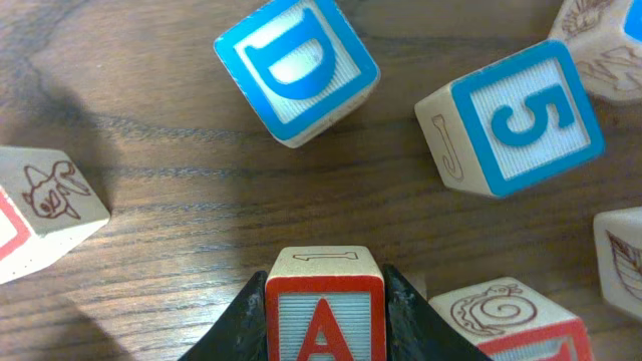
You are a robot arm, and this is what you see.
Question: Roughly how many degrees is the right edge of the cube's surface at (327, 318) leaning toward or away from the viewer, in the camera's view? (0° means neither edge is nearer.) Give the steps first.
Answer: Normal (right, down, forward): x=0.02, y=-0.02, z=-1.00
Result: Away by 2 degrees.

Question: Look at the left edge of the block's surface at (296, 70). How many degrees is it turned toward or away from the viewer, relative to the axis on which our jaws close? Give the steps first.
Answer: Normal (right, down, forward): x=-0.01, y=0.04, z=-1.00
Line between the fingertips: x=1.00, y=0.01, z=0.00
Result: Away by 1 degree.

